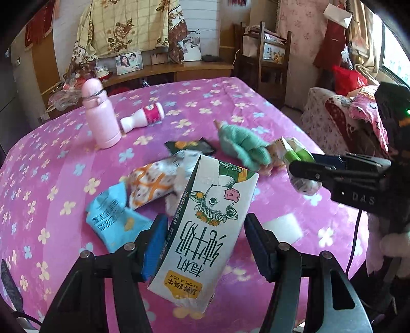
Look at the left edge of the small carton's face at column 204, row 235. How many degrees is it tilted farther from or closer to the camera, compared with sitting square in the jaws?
5° farther from the camera
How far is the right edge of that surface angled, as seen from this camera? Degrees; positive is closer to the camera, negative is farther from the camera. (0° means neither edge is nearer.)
4
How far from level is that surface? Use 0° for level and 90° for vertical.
24°
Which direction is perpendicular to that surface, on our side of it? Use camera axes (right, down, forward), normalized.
[-0.07, -0.34, -0.94]
